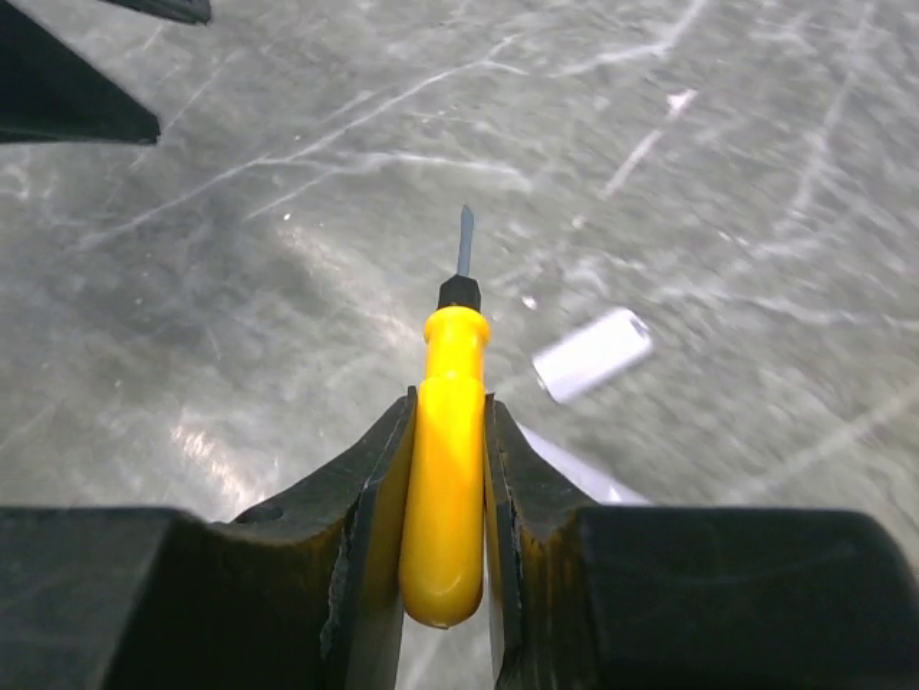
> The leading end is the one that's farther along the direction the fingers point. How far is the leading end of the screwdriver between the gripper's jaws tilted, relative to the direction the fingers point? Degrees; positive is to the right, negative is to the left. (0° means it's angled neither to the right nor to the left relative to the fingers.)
2
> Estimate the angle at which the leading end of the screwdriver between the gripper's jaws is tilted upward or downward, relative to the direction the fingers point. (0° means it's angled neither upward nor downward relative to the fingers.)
downward by 7°
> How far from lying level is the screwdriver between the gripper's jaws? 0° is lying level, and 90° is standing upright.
33°
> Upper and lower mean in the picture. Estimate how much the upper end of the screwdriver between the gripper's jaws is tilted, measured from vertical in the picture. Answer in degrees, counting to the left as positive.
-5
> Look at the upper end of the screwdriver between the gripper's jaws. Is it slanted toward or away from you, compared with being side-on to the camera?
away from me
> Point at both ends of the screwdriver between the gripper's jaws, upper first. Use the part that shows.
(471, 206) and (432, 627)
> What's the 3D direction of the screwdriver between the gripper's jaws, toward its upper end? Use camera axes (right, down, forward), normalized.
[0.06, -0.69, 0.72]
